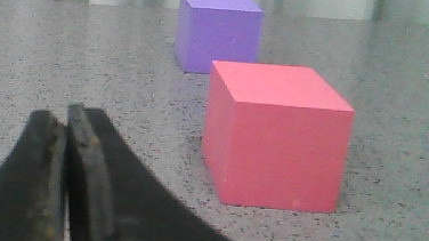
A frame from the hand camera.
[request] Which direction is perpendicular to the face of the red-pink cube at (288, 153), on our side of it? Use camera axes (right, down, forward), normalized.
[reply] (0.15, 0.44, -0.88)
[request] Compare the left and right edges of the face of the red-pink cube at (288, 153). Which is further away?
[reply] Right.
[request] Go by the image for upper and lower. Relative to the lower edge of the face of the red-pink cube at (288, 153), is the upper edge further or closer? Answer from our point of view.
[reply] Closer.
